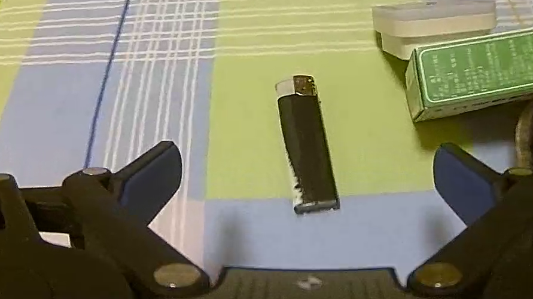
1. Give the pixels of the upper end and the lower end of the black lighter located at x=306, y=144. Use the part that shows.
x=293, y=75 and x=319, y=212
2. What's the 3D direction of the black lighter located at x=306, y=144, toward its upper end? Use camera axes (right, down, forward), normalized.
x=-0.11, y=-0.88, z=0.46
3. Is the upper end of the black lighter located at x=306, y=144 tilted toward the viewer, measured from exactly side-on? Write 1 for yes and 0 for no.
0
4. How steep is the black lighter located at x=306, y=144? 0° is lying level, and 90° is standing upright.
1°
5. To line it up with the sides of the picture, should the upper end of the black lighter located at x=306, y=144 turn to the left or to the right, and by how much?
Turn it 11° to the right
